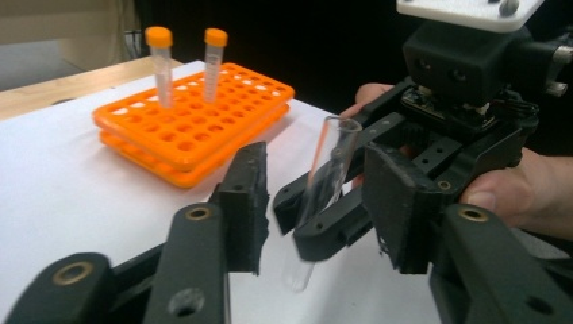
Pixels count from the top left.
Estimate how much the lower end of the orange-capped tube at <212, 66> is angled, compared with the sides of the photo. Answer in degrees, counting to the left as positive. 7
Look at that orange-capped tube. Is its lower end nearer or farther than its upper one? farther
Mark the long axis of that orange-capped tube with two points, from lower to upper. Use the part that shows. <208, 101> and <217, 29>
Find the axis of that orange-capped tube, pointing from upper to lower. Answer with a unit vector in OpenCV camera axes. [-0.27, 0.73, 0.62]
